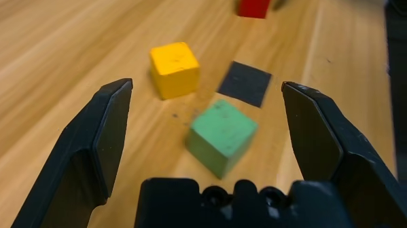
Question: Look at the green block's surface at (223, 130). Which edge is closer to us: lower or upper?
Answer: The lower edge

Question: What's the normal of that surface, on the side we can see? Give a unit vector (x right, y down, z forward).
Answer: x=0.06, y=-0.59, z=-0.81

